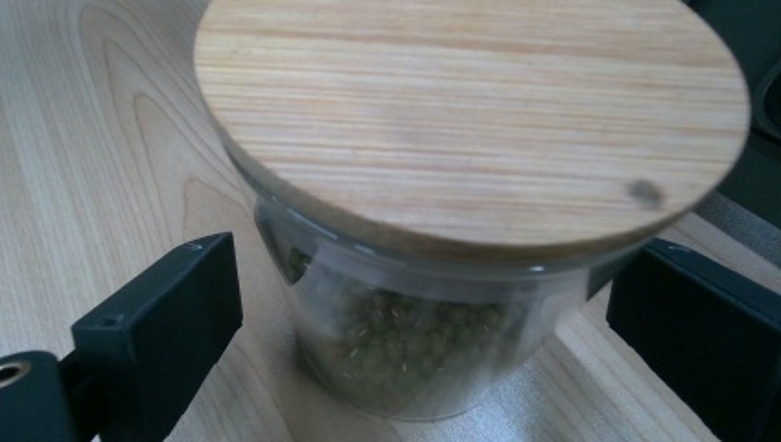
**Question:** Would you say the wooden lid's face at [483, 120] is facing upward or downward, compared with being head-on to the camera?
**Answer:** Up.

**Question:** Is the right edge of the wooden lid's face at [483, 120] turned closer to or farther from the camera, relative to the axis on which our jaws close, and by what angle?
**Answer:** Farther by 2°.

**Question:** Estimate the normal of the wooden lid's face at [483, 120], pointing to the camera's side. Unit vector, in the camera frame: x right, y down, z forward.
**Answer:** x=0.04, y=-0.56, z=-0.83

